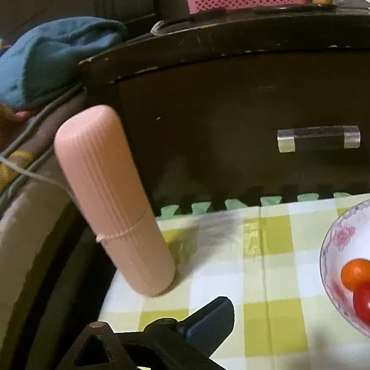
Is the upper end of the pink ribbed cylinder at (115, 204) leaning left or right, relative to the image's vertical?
left
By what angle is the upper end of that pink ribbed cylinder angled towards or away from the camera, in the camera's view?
32° towards the camera
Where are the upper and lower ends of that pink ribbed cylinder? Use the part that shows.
(82, 111) and (160, 292)
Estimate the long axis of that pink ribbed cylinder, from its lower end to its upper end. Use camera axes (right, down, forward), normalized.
[-0.25, -0.82, -0.52]
